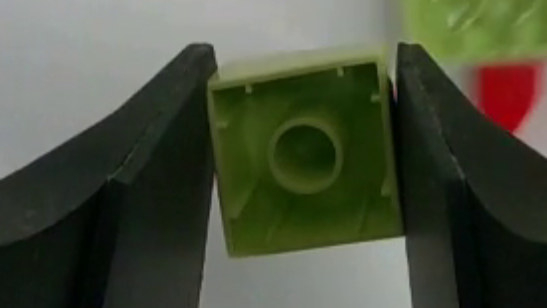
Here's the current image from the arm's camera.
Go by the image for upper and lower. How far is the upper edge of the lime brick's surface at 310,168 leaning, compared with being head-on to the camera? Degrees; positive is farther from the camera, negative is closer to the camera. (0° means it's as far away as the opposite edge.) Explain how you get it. Normal (right, down, forward): x=-0.07, y=0.22, z=-0.97
Result: -14
